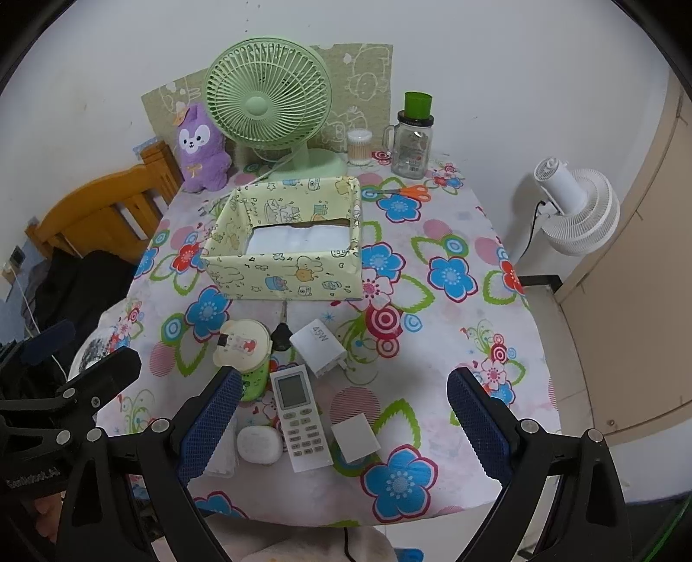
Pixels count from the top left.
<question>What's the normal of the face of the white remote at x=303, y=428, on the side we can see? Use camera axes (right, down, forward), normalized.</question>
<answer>x=-0.04, y=-0.57, z=-0.82</answer>
